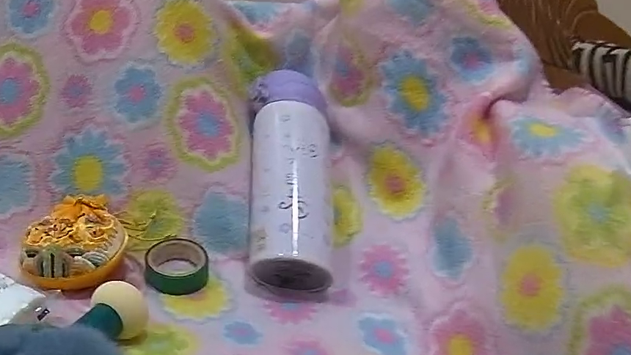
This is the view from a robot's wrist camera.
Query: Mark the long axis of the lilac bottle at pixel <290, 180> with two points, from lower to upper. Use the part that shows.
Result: <285, 290> and <290, 70>
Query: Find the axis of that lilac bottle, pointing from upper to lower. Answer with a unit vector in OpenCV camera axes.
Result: x=-0.04, y=0.82, z=-0.56
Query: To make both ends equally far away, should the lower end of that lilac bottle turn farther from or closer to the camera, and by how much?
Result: Turn it 35° farther from the camera
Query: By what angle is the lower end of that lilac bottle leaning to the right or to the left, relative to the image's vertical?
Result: 1° to the left
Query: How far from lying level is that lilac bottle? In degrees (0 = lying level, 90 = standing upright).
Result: 38°
